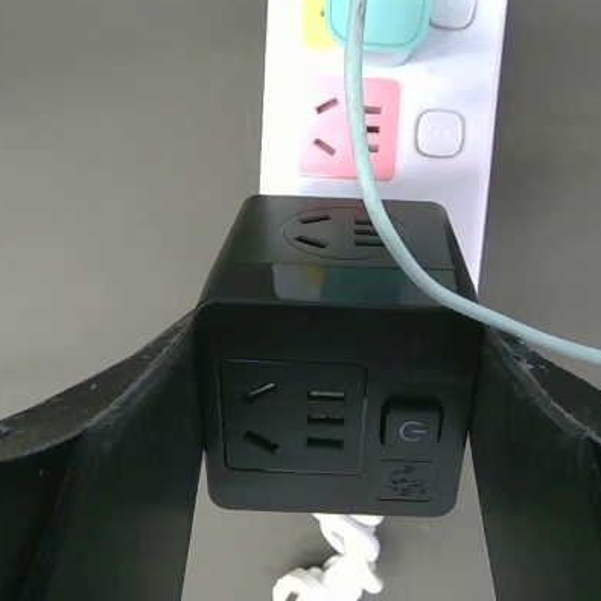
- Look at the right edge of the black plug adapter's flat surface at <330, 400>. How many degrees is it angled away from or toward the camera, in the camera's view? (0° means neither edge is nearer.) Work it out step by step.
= Normal (right, down, forward): [-0.08, 0.46, -0.89]
Result: Toward the camera by 2 deg.
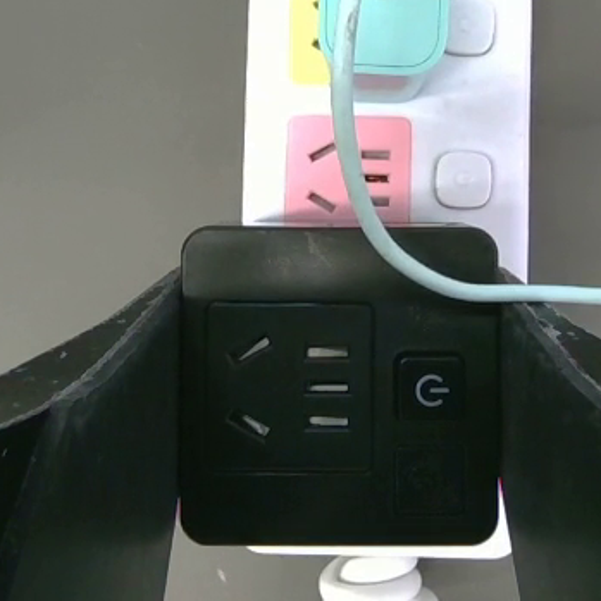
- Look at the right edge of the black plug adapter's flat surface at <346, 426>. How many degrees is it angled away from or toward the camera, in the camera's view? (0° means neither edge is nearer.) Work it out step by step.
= Normal (right, down, forward): [-0.07, 0.16, -0.98]
Result: 0 deg.
